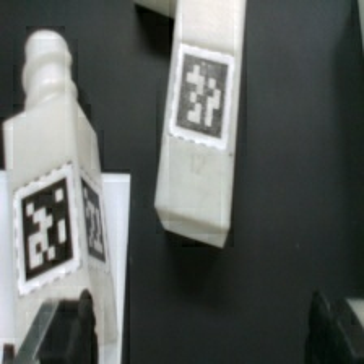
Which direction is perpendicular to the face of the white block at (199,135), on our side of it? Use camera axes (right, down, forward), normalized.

[-0.07, -0.29, -0.96]

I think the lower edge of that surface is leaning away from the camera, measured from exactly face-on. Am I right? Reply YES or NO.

NO

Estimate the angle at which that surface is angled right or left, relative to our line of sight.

0°

